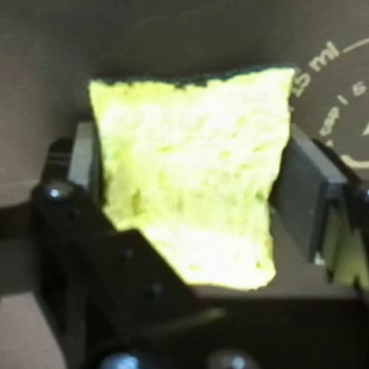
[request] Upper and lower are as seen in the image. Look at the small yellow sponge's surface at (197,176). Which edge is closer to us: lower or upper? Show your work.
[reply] Normal (right, down, forward): x=0.19, y=0.29, z=-0.94
Result: upper
